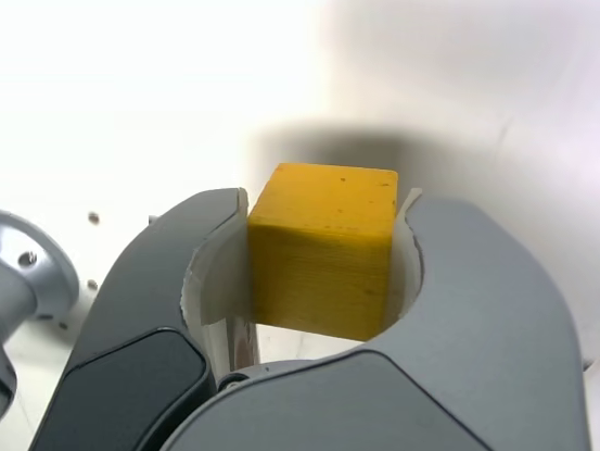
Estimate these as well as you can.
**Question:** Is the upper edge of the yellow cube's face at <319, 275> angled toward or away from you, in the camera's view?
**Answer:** toward

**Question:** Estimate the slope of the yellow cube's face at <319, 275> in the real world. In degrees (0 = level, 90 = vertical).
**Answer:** 6°

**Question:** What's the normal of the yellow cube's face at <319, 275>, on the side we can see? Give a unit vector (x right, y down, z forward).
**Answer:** (-0.13, 0.47, -0.87)

